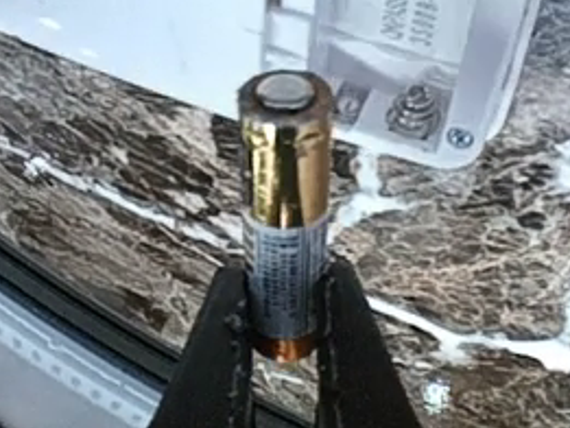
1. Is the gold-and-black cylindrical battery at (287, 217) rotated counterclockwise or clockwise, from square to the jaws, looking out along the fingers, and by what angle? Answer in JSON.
{"direction": "clockwise", "degrees": 2}
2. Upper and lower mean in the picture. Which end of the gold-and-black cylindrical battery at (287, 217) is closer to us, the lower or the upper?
Upper
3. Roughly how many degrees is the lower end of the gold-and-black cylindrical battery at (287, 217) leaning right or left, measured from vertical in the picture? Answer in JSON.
{"direction": "left", "degrees": 3}
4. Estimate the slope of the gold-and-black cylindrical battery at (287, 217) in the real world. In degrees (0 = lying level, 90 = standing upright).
15 deg
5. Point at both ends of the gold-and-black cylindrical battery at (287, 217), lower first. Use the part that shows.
(280, 361) and (293, 72)
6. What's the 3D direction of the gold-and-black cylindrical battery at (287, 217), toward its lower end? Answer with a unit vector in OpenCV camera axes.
x=-0.03, y=0.78, z=0.63
